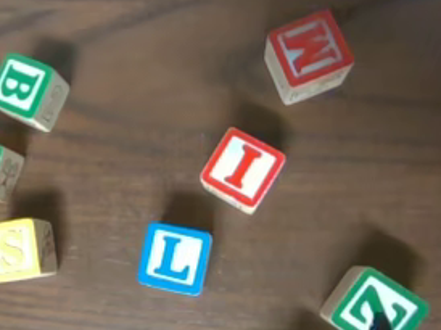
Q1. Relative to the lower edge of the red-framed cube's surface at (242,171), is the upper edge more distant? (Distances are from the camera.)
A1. yes

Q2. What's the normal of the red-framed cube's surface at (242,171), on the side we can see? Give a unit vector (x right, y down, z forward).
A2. (-0.02, -0.18, -0.98)

